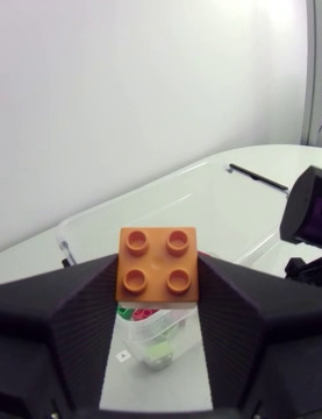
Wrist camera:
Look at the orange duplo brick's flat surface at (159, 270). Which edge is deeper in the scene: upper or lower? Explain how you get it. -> Normal (right, down, forward): (0.00, -0.42, -0.91)
Result: the upper edge
